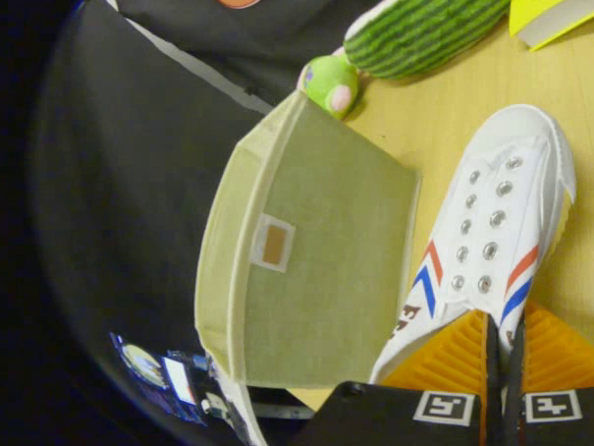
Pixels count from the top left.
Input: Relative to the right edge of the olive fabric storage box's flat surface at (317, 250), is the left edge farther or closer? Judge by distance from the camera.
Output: Closer
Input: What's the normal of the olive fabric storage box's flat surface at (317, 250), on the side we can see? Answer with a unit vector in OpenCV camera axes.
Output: (0.45, -0.06, -0.89)
